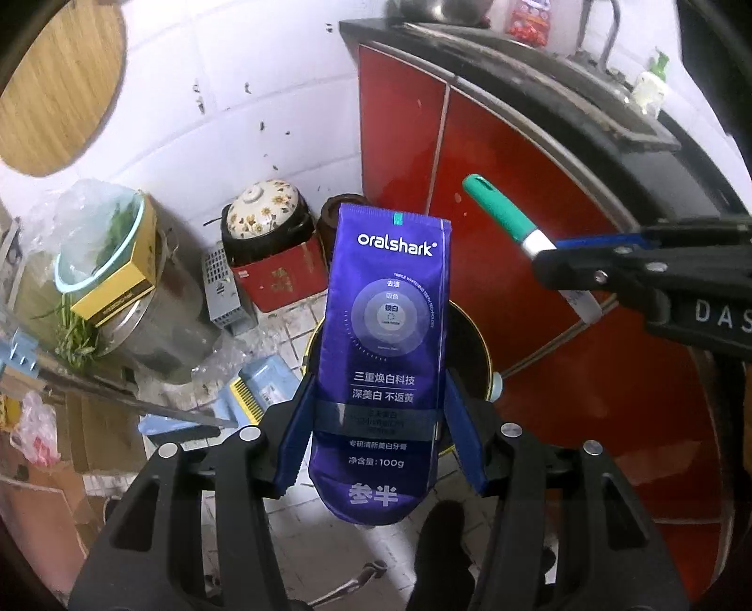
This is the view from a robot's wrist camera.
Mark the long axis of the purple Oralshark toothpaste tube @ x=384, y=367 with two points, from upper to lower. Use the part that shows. x=400, y=207 and x=364, y=524
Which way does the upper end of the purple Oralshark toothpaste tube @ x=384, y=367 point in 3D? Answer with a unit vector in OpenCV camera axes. (0.12, -0.96, 0.26)
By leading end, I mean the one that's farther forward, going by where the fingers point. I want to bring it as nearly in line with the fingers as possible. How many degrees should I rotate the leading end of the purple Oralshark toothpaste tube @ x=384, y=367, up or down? Turn it down by 59°
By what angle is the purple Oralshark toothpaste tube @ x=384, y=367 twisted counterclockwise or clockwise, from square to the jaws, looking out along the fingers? Clockwise by 8°
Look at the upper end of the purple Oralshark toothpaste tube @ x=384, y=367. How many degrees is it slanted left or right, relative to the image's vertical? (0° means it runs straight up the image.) Right by 7°
